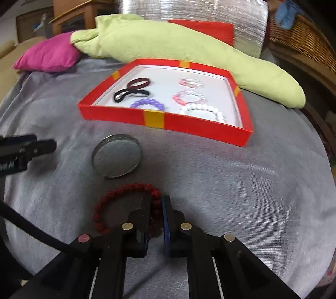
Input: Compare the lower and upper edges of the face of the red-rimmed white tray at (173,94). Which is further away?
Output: Upper.
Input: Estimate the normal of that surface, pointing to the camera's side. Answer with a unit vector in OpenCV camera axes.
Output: x=0.04, y=-0.65, z=-0.76
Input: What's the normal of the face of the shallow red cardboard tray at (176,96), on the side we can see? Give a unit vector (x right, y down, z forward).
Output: x=0.04, y=-0.65, z=-0.76
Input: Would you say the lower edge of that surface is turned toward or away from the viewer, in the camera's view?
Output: Toward.
